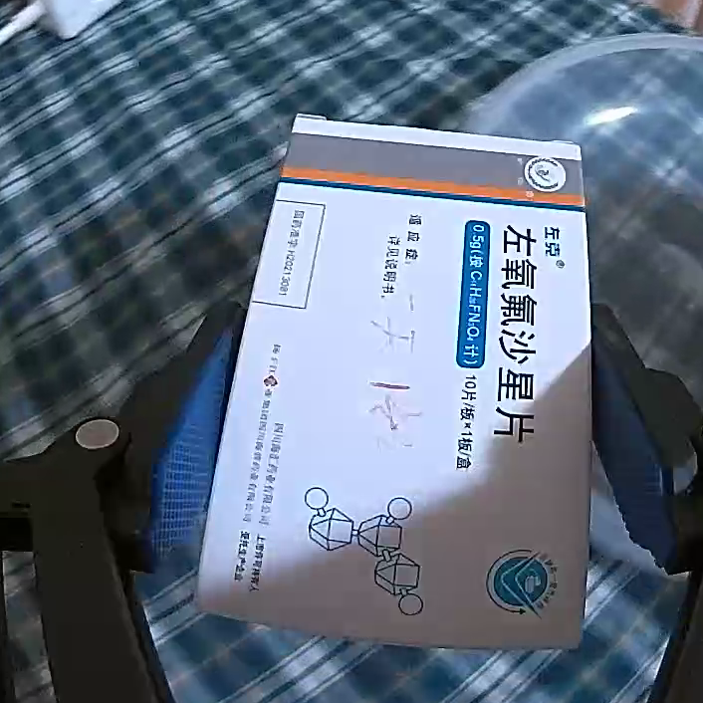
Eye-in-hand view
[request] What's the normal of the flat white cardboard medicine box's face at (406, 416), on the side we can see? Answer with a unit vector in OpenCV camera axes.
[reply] [-0.06, -0.27, -0.96]
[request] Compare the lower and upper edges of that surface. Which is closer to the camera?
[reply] The lower edge
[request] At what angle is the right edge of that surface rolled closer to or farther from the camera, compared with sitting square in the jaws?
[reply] 1° farther from the camera
